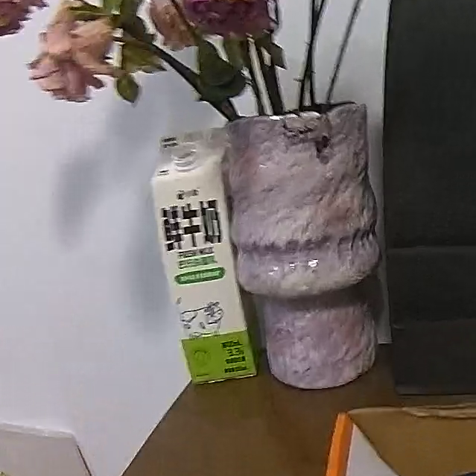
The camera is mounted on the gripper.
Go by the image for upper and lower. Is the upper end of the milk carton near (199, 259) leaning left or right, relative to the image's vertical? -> left
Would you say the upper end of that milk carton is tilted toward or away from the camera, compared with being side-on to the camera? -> toward
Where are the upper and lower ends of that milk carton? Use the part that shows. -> (185, 133) and (226, 383)
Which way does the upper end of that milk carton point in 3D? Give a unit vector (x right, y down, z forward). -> (-0.16, -0.97, -0.19)
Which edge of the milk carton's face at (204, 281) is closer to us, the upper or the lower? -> upper
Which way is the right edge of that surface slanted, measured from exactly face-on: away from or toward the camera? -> toward
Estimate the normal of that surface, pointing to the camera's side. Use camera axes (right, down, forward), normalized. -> (-0.18, 0.23, -0.96)
